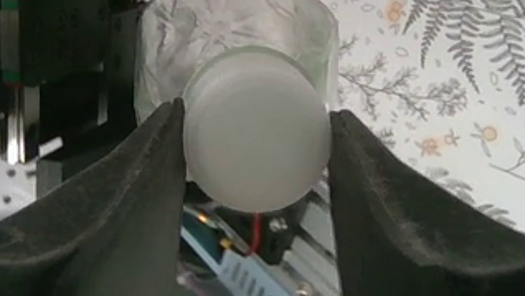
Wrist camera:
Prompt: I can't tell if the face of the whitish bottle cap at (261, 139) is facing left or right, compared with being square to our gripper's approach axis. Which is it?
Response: right

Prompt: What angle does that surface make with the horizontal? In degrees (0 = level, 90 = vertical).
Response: 54 deg

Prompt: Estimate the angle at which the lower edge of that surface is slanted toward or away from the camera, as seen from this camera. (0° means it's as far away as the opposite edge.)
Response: 14 deg away from the camera

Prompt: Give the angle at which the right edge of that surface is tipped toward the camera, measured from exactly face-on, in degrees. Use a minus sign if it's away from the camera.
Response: -6

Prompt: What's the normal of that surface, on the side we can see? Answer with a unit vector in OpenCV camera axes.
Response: [0.10, 0.25, -0.96]

